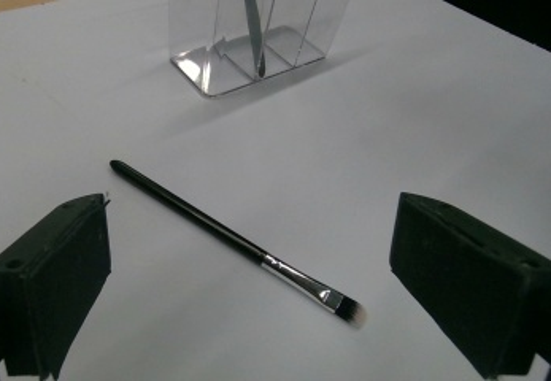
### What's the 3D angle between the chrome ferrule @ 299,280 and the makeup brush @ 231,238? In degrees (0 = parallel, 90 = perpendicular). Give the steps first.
Ends: right 339,304; left 262,258
Axis, left to right (right, down, forward): x=0.87, y=0.48, z=-0.10
Other ends: right 364,320; left 110,162
Other axis, left to right: x=0.86, y=0.49, z=-0.09
Result: 1°

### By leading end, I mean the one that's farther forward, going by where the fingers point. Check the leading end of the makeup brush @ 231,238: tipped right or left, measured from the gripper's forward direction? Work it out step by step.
Ends: left 110,162; right 364,320
Axis, right to left (right, down, forward): x=-0.86, y=-0.49, z=0.09
Fingers: x=-0.16, y=-0.32, z=0.93
Result: left

